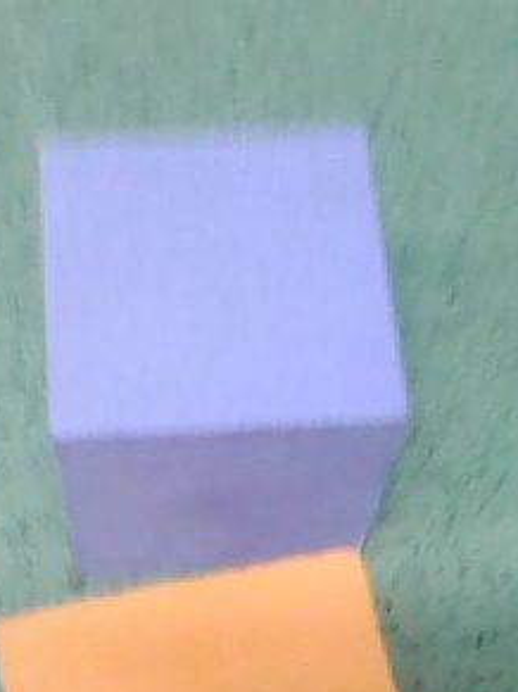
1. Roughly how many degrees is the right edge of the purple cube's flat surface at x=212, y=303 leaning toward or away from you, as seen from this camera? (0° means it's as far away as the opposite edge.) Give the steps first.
Normal (right, down, forward): [0.05, -0.53, -0.85]
Result: 1 deg away from me
